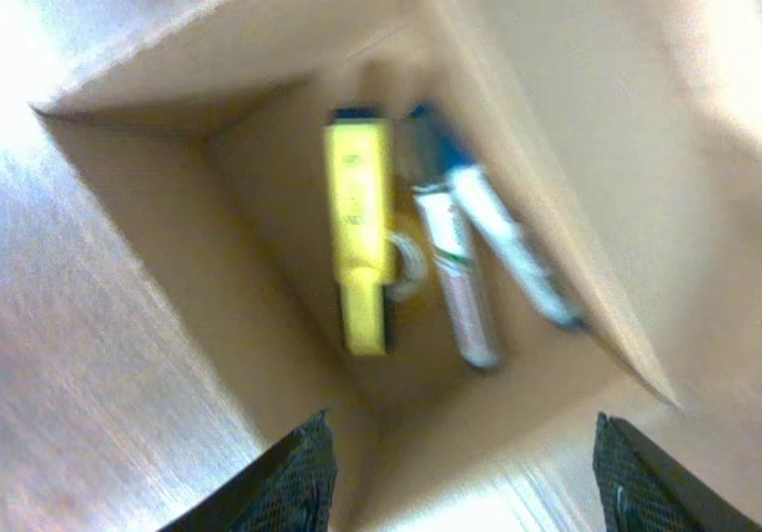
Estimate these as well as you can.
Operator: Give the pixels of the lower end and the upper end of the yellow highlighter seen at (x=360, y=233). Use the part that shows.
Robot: (x=365, y=355) and (x=356, y=108)
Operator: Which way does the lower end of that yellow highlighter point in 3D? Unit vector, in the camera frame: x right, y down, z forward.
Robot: [0.03, 0.98, 0.19]
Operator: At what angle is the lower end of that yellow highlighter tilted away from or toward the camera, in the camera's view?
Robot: away by 8 degrees
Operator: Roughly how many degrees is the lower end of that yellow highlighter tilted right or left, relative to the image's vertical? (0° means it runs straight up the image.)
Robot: right by 2 degrees
